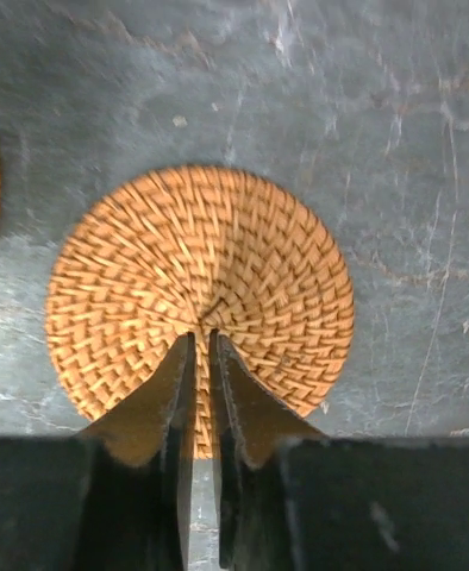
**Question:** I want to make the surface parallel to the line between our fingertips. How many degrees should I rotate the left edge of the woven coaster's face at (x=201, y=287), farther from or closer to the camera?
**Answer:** turn it farther from the camera by 3°

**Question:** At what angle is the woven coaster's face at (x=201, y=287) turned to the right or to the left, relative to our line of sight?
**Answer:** right by 2°

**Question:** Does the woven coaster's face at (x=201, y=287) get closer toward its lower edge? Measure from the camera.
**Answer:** no

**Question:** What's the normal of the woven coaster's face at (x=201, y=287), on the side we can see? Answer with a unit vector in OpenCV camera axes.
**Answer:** (0.10, 0.17, -0.98)

